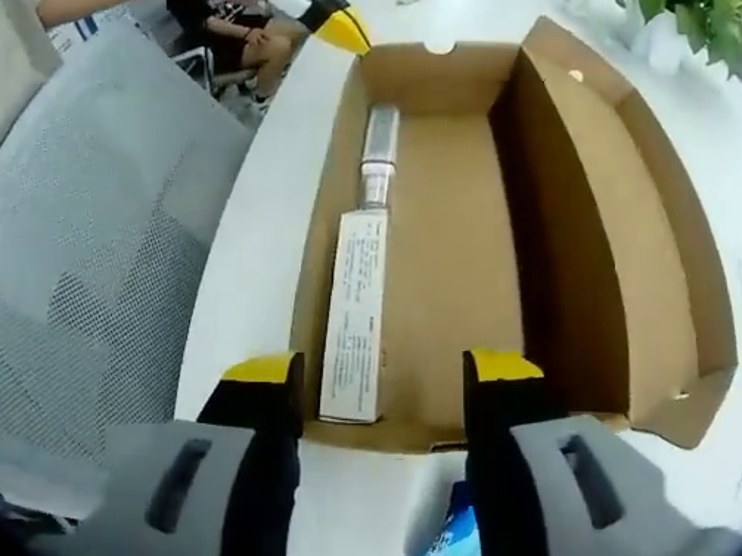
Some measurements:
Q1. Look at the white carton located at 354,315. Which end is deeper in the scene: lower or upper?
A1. upper

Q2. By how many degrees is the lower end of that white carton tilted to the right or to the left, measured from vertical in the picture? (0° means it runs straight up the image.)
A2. 4 degrees left

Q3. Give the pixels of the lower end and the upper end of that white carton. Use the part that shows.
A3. 346,422 and 363,208

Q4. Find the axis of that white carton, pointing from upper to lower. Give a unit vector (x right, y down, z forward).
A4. (-0.06, 0.93, -0.35)

